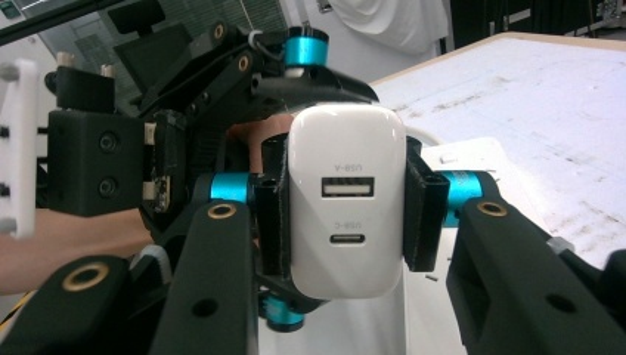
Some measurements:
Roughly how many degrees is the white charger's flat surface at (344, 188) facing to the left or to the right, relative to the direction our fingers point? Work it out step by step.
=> Normal (right, down, forward): (-0.01, 0.09, -1.00)
Fingers: (0.00, -0.31, 0.95)
Result: Left by 1 degree.
